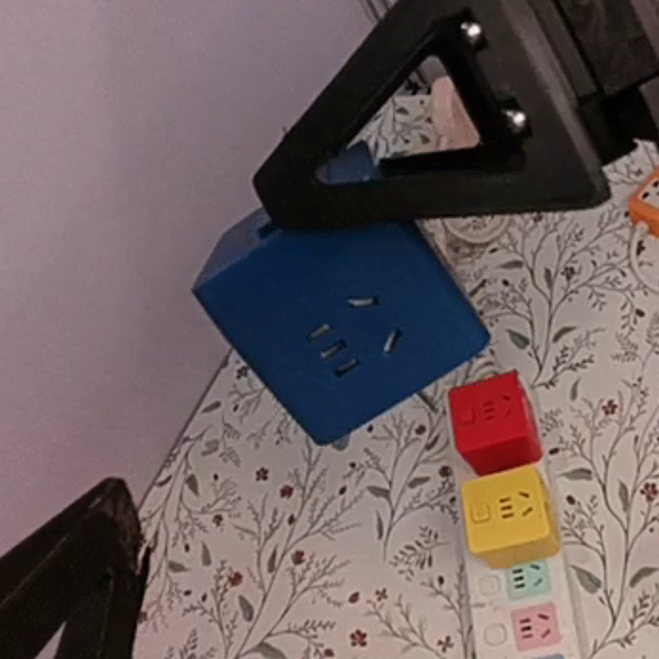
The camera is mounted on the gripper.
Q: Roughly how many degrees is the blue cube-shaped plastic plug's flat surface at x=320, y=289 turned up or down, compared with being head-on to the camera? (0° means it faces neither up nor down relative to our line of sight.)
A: 23° down.
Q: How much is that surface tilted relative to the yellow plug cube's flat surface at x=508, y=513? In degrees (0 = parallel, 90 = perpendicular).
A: 62°.
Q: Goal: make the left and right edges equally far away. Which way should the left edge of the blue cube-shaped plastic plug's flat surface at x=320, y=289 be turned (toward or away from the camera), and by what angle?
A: Turn it 7° toward the camera.
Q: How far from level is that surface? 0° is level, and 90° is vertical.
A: 64°.
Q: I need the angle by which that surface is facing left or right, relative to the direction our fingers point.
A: 2° right.
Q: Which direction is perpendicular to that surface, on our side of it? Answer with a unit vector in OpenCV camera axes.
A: (-0.09, 0.45, -0.89)
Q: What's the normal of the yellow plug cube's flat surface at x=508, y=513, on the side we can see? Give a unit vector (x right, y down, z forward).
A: (-0.44, -0.51, -0.74)
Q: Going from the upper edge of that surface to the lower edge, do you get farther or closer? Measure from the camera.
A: Closer.
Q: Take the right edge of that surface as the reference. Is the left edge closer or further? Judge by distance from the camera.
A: Further.
